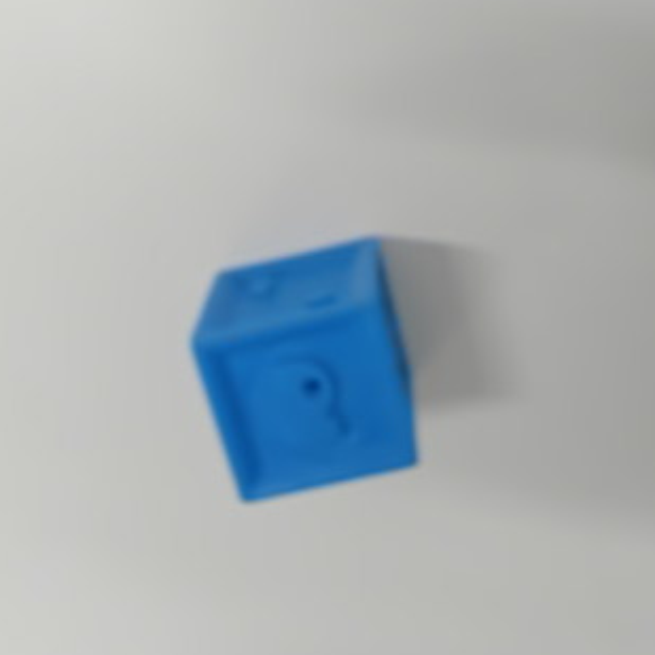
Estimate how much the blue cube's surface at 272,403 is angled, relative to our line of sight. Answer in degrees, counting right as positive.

-7

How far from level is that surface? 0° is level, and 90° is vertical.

4°

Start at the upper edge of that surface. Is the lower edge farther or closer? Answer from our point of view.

farther

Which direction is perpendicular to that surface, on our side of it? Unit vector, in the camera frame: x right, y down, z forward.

(-0.06, 0.33, -0.94)

